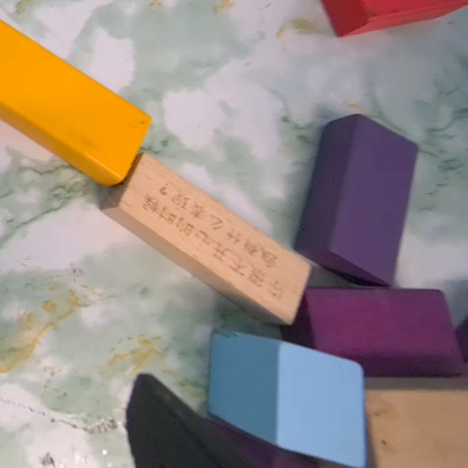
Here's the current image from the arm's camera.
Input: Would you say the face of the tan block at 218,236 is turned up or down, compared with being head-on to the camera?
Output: up
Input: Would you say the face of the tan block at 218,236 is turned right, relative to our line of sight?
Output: yes
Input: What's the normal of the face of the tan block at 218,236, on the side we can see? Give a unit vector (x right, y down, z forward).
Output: x=0.66, y=-0.13, z=-0.74
